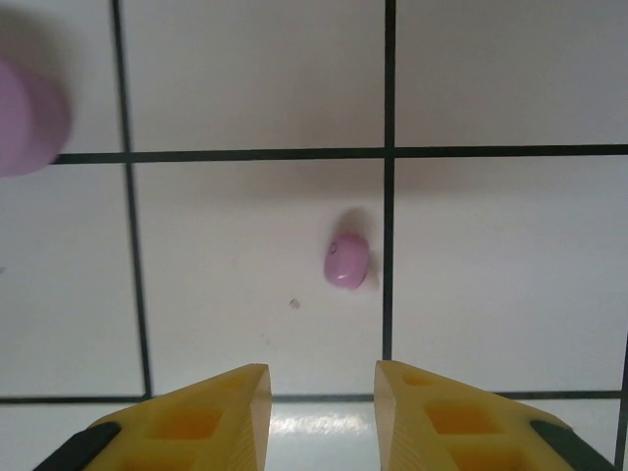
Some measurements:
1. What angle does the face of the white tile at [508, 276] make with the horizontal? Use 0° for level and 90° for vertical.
0 deg
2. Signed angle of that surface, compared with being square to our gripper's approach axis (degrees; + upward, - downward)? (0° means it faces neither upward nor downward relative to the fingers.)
18
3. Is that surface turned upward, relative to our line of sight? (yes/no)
no
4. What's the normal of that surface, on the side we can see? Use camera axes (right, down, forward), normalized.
x=-0.01, y=0.14, z=-0.99
